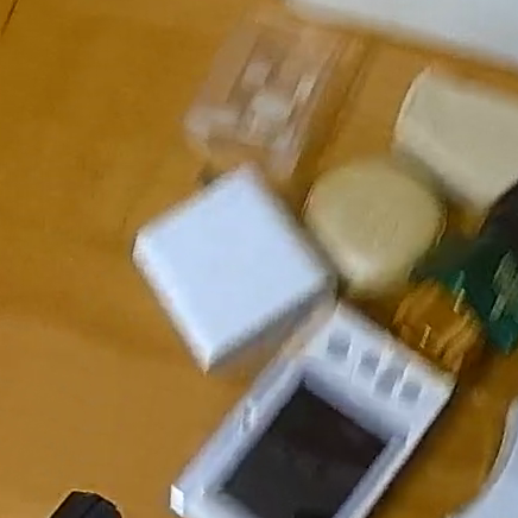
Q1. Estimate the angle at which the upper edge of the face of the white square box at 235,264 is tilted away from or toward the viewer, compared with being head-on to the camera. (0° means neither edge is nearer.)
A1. Away by 21 deg

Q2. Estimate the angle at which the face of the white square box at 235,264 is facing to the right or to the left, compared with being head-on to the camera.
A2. Left by 10 deg

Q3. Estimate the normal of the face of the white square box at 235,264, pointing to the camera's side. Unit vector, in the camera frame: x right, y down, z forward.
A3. [-0.13, -0.36, -0.92]

